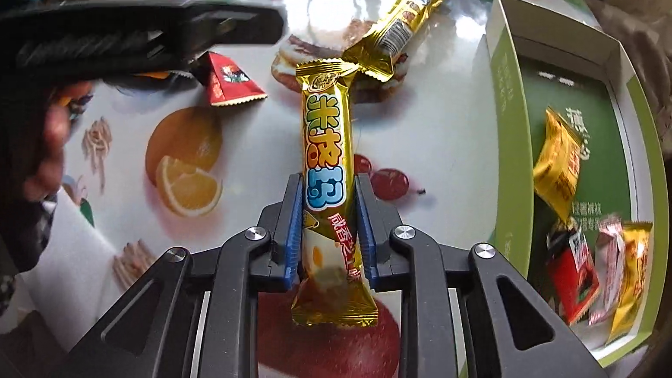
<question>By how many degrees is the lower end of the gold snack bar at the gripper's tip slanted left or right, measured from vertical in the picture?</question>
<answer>3 degrees right</answer>
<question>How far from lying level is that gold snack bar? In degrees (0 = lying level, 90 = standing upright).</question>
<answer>2 degrees</answer>
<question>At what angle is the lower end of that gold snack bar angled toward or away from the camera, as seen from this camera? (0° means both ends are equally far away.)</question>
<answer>17 degrees toward</answer>
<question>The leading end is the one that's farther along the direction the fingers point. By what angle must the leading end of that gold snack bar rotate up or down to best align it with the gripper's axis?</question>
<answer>turn it 44 degrees down</answer>
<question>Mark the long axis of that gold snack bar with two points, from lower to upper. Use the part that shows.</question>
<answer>334,328 and 321,59</answer>
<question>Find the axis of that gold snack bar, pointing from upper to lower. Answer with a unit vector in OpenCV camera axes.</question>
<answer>x=0.06, y=0.97, z=-0.25</answer>
